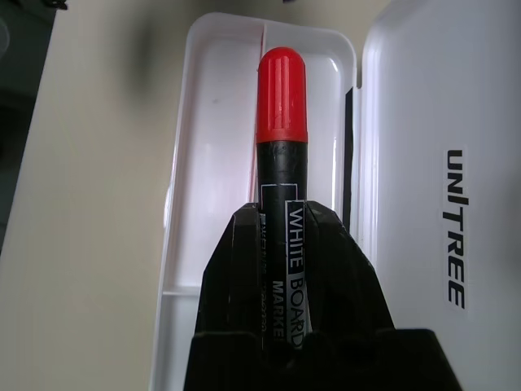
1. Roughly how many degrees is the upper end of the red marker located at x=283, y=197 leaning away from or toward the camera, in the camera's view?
7 degrees away from the camera.
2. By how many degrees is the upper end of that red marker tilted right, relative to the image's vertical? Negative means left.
-1
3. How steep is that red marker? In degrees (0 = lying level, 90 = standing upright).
2 degrees.
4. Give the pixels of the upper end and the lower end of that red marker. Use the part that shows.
x=281, y=47 and x=284, y=349
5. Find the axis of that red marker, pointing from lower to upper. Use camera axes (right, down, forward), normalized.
x=0.00, y=-0.99, z=0.11
